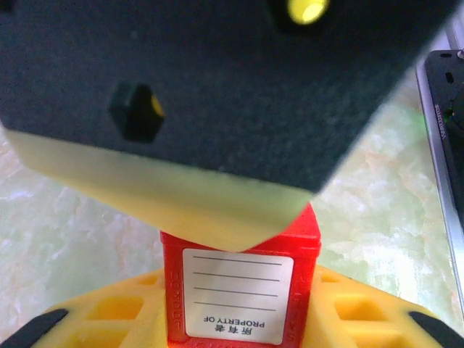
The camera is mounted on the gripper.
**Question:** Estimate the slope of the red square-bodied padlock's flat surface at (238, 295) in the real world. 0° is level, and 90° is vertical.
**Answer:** 47°

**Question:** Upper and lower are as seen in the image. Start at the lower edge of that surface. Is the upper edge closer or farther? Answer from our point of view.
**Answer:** closer

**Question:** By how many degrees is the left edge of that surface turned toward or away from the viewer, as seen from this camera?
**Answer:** away by 4°

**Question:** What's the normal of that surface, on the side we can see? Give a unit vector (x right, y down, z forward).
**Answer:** (-0.08, 0.28, -0.96)

